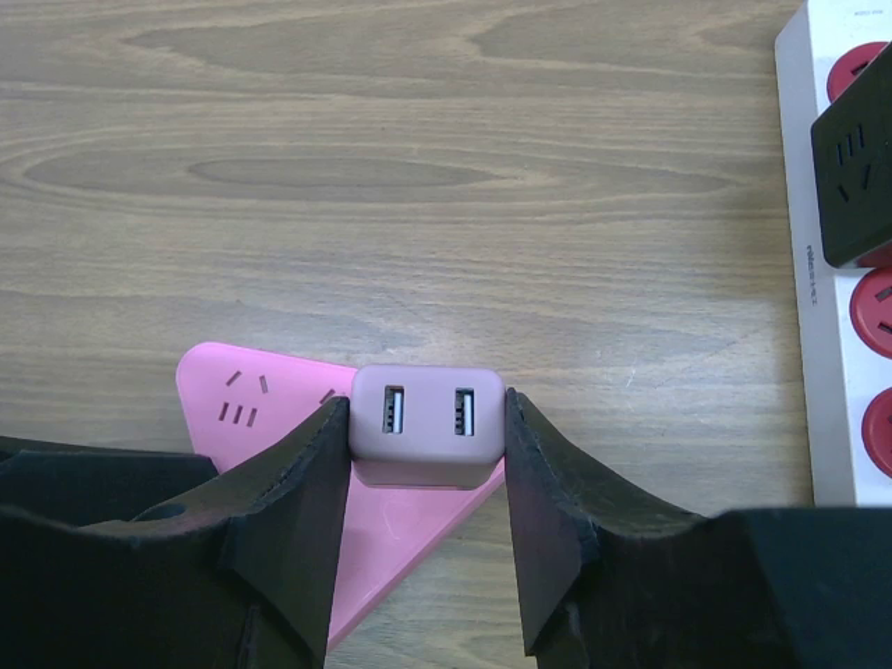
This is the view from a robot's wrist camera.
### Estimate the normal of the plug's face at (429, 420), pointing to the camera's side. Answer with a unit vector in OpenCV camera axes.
x=0.03, y=-0.34, z=-0.94

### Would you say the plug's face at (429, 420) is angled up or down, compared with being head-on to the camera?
up

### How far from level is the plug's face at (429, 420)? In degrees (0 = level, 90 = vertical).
14°

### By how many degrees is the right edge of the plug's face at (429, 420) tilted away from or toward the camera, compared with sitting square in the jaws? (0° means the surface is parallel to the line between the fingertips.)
2° away

